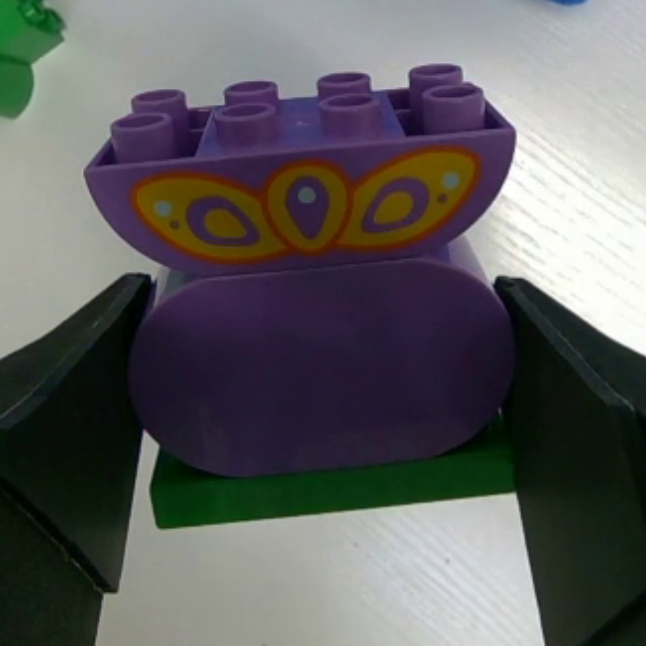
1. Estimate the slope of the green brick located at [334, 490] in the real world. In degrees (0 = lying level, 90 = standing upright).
7°
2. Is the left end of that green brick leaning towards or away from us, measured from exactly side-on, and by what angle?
Away by 3°
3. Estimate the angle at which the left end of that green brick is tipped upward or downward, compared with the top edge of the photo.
Down by 6°
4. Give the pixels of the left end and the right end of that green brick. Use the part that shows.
[152, 508] and [514, 472]
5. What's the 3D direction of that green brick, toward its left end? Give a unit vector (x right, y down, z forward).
(-0.99, 0.10, 0.05)
